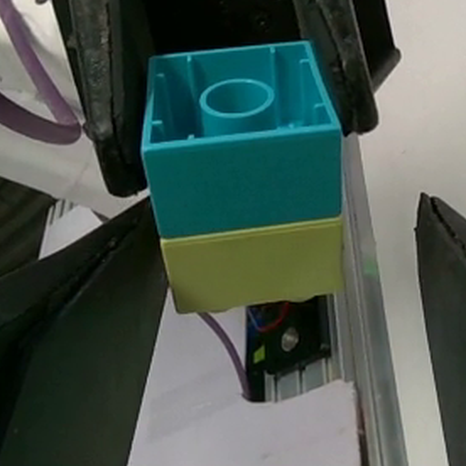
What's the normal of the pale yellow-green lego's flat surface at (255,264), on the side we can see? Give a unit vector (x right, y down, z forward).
[0.05, 0.69, -0.72]
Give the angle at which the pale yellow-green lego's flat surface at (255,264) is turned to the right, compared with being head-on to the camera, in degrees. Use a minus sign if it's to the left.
6
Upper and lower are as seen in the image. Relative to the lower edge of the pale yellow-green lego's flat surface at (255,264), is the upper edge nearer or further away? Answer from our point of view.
nearer
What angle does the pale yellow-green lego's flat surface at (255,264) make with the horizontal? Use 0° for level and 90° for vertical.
84°
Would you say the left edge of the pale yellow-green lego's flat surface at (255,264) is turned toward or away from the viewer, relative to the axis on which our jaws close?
toward
